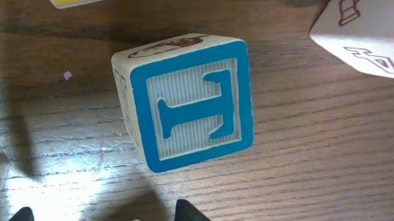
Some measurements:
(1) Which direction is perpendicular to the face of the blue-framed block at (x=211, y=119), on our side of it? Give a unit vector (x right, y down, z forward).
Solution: x=0.36, y=0.27, z=-0.89
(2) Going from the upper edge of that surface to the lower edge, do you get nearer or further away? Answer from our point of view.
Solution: further away
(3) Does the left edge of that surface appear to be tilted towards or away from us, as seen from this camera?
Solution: towards us
